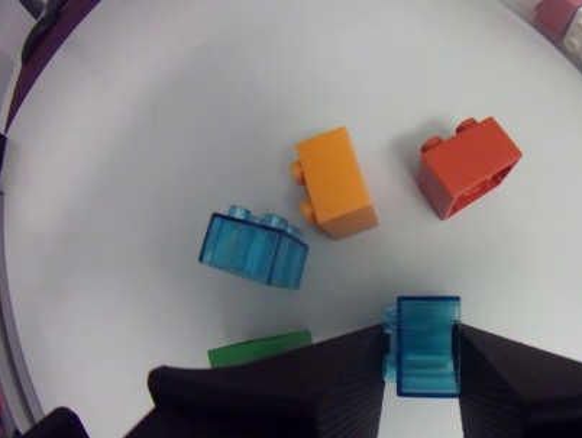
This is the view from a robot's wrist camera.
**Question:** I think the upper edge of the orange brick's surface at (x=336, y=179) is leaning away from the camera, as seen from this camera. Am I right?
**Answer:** yes

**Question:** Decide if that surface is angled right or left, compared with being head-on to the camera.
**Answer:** left

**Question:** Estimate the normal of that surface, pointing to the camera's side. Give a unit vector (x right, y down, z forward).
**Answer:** x=-0.35, y=-0.23, z=-0.91

